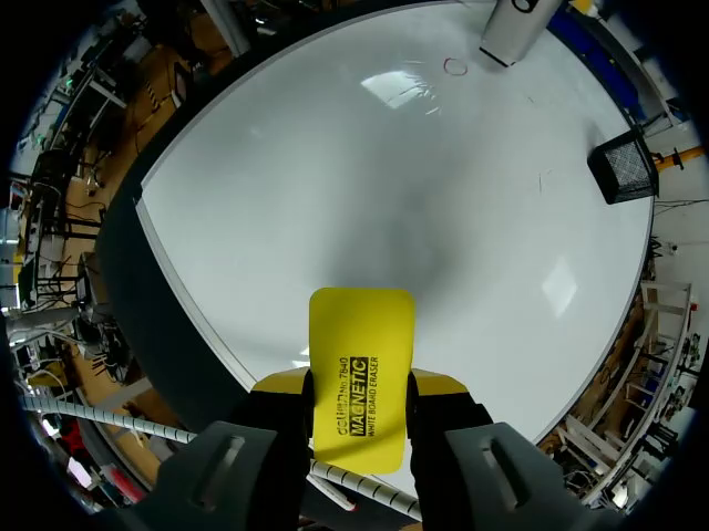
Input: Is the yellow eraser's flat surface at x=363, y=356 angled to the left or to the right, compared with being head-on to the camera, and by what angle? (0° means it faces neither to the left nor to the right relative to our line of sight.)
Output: Right by 3 deg
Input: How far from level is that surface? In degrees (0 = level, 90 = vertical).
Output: 13 deg
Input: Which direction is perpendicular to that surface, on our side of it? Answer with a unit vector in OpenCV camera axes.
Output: [0.01, -0.23, -0.97]
